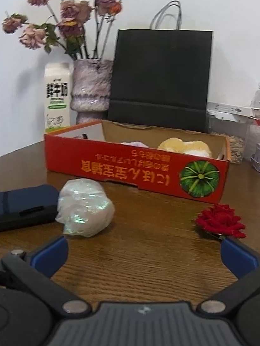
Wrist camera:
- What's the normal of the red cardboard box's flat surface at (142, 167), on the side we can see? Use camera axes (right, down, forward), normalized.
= (-0.37, 0.34, -0.87)
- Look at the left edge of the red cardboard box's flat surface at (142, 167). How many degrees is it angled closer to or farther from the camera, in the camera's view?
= 20 deg farther from the camera
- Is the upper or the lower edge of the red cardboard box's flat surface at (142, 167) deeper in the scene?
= the lower edge
